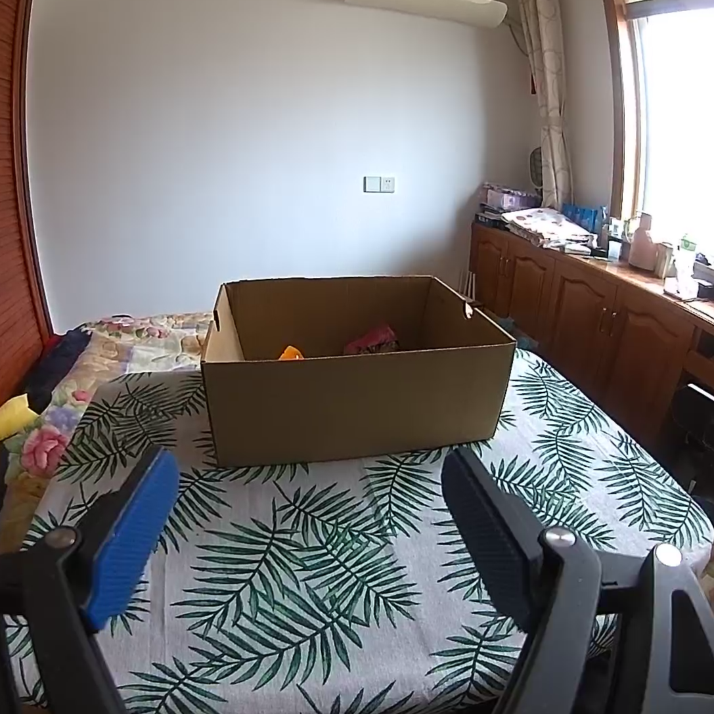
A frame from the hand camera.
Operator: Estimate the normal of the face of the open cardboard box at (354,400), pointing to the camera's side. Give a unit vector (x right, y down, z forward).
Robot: (0.22, 0.50, -0.84)
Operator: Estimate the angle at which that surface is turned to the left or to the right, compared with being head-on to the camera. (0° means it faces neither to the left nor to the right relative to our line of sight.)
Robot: Right by 15°
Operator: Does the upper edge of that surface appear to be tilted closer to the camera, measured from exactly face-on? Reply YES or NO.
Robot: YES
